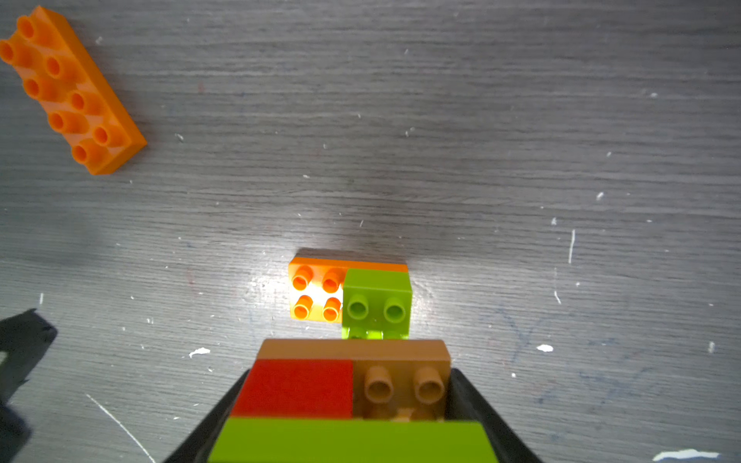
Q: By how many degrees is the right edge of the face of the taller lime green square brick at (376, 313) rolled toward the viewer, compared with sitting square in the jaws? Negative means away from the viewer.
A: 7
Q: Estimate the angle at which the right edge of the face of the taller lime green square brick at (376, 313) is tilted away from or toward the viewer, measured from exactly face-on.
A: 4 deg toward the viewer
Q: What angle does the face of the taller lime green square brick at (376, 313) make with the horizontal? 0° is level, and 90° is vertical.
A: 5 deg
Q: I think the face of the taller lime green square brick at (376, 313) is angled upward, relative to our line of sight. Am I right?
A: no
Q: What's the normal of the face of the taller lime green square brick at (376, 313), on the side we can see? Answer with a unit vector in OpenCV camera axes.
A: (-0.09, 0.20, -0.98)
